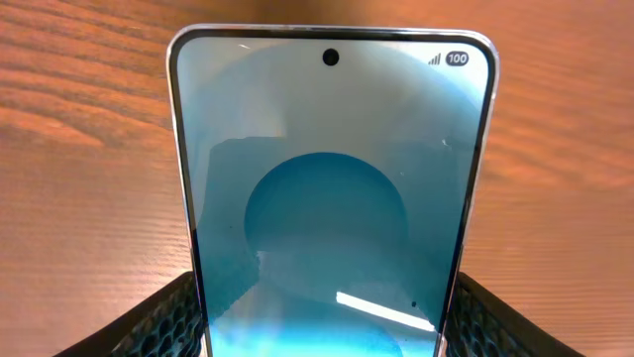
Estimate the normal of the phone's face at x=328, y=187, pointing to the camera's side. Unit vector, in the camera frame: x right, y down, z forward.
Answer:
[-0.04, 0.35, -0.94]
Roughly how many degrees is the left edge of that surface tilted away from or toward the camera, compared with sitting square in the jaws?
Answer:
2° away
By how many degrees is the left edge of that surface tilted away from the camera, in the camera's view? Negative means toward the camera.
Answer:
0
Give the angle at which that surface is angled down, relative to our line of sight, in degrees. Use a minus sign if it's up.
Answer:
22
